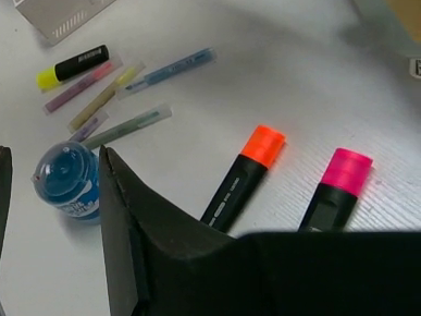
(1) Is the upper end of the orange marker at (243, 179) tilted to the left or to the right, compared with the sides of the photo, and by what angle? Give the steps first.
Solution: Ends: upper (275, 130); lower (211, 228)
Result: 33 degrees to the right
